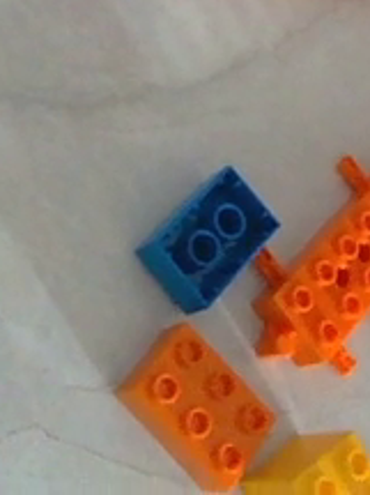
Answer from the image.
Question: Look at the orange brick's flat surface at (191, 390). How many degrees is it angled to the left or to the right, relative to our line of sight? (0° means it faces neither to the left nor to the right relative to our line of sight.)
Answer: right by 24°

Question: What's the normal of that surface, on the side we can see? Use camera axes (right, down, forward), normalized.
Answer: (0.39, -0.24, -0.89)

